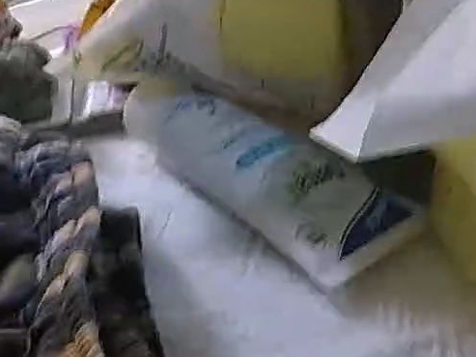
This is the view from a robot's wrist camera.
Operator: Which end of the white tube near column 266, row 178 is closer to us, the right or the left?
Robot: the right end
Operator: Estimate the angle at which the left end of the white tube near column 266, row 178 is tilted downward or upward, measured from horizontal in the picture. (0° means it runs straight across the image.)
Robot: 32° upward
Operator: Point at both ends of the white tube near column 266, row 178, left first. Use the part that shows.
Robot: column 129, row 100 and column 396, row 268
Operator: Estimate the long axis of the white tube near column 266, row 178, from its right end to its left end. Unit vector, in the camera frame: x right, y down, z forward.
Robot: x=-0.72, y=-0.46, z=0.52
